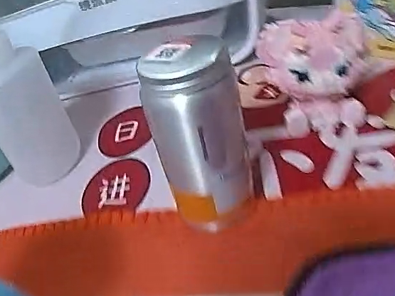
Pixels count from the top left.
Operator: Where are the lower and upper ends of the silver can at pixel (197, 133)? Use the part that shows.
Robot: (221, 228) and (176, 39)
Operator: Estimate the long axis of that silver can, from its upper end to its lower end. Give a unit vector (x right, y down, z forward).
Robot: [0.21, 0.83, 0.52]
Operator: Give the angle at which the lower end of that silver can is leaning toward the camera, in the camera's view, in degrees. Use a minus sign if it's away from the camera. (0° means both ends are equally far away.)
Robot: -31
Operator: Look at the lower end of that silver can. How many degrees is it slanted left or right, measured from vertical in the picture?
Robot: 13 deg right
